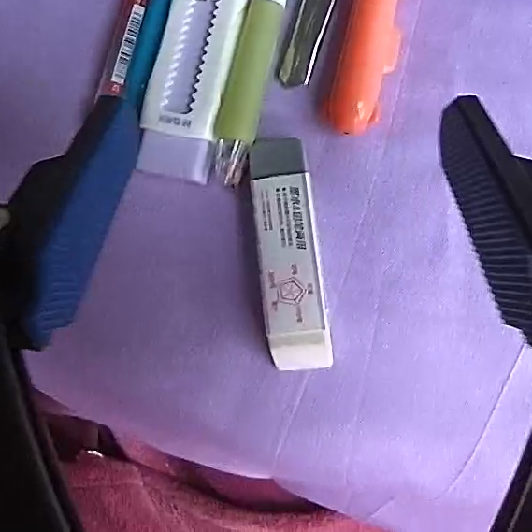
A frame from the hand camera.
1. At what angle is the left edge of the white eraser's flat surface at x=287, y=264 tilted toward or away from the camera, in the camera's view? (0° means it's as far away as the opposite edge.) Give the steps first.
Normal (right, down, forward): [-0.16, 0.01, -0.99]
Result: away from the camera by 7°
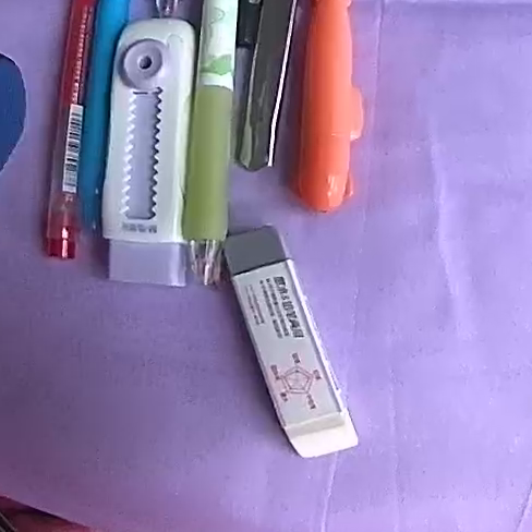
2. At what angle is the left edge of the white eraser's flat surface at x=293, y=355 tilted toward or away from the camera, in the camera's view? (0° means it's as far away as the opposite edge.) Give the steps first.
Normal (right, down, forward): [-0.15, -0.03, -0.99]
Result: away from the camera by 7°
